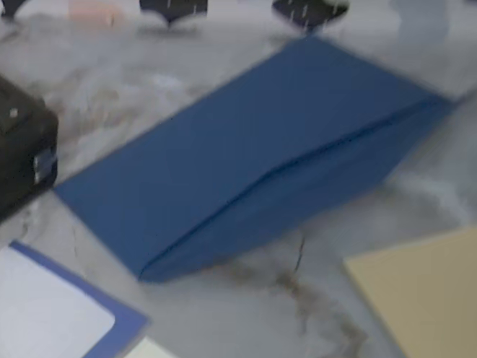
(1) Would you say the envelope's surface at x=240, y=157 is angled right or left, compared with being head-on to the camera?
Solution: right
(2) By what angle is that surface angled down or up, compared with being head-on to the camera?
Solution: 50° up
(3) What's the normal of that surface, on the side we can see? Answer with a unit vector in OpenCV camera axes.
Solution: (0.17, -0.74, -0.65)
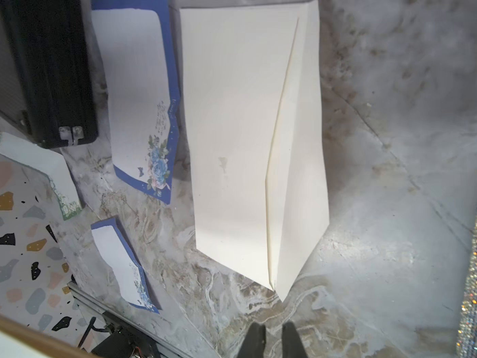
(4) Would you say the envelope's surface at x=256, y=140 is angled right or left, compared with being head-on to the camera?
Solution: left
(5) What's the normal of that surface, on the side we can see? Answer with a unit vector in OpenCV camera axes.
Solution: (-0.60, 0.27, -0.75)
